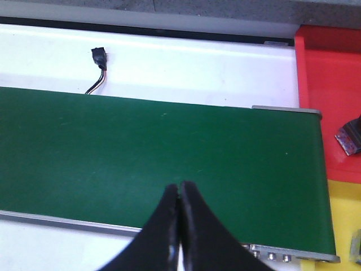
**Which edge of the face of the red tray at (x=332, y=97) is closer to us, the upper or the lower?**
The lower edge.

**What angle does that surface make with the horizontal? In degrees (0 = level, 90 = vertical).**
1 degree.

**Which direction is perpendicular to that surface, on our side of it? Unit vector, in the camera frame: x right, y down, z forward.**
x=-0.02, y=-0.46, z=-0.89

